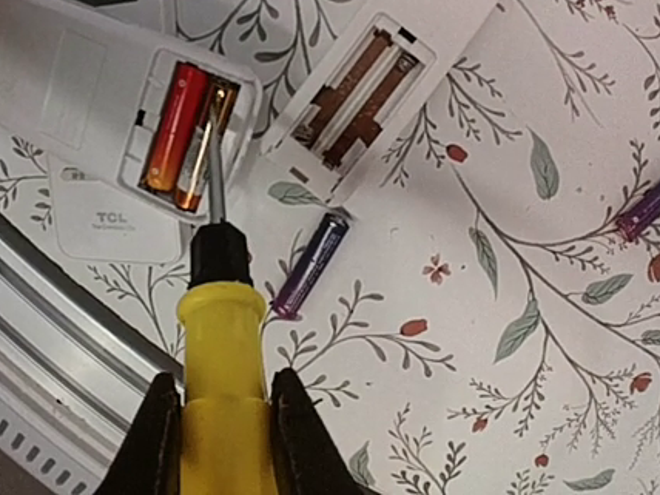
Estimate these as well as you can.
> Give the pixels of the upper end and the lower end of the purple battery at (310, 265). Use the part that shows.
(340, 214) and (279, 316)
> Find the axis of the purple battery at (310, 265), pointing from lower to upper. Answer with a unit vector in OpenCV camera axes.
x=0.48, y=-0.82, z=-0.32
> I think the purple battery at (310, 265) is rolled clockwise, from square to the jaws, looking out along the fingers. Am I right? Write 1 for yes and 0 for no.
1
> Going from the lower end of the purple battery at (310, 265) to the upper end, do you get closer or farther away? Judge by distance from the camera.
closer
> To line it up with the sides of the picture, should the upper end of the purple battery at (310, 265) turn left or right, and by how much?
turn it left by 31°
